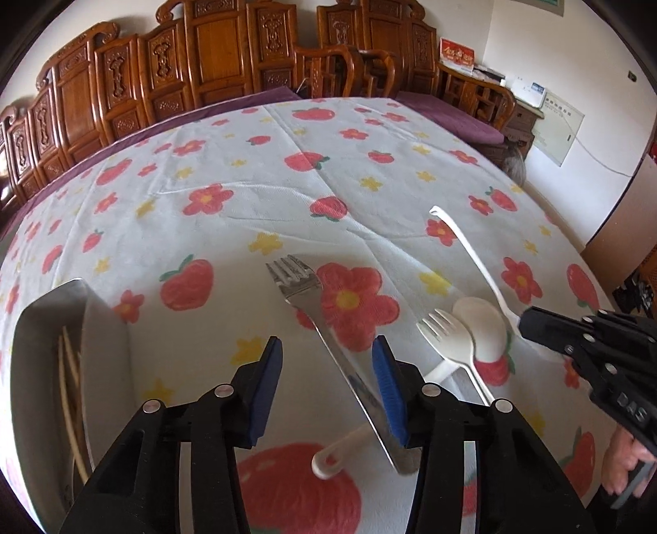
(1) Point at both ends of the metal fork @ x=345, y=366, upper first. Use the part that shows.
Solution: x=283, y=254 and x=411, y=474
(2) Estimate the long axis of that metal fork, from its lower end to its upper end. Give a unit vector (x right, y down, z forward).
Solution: x=-0.47, y=-0.74, z=0.48
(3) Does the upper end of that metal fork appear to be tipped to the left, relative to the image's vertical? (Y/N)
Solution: Y
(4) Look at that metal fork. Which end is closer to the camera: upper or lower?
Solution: Lower
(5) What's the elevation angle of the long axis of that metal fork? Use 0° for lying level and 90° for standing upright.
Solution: 2°
